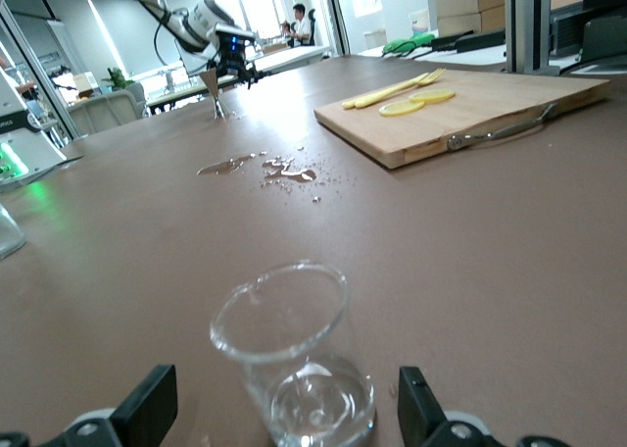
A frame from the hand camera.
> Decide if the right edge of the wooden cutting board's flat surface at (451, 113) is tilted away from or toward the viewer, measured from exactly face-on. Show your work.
Normal (right, down, forward): [-0.26, -0.86, -0.44]
Result: toward
